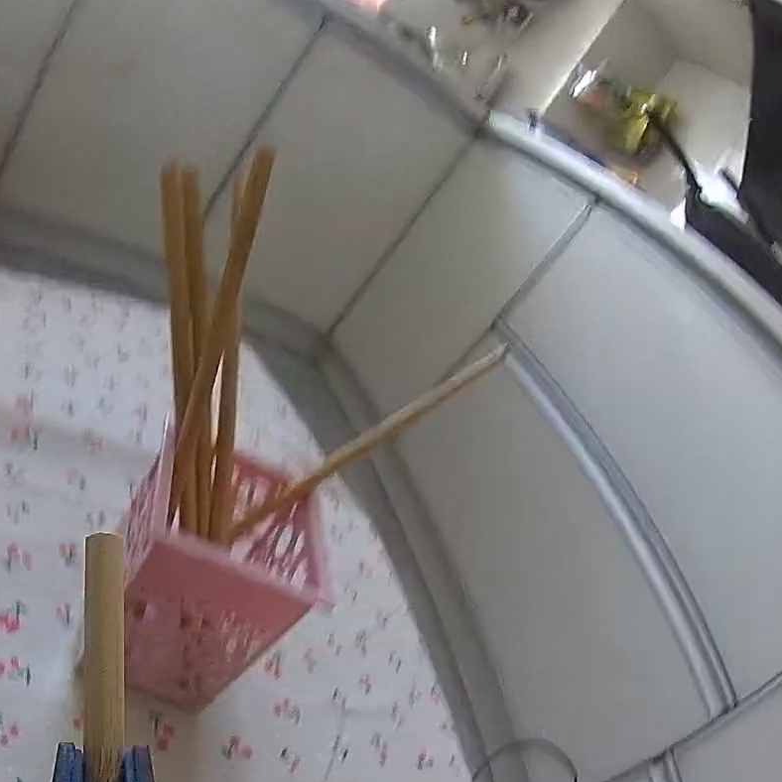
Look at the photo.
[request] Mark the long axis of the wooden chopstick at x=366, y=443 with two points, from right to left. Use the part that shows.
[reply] x=506, y=350 and x=224, y=538
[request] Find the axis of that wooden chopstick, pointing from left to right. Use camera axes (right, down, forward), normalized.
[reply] (0.80, -0.54, 0.26)
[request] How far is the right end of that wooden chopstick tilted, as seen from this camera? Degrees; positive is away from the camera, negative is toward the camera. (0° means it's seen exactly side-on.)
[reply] 11
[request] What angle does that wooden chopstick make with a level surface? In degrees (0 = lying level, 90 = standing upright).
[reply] 55 deg
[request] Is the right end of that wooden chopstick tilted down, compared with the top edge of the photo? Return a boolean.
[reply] false
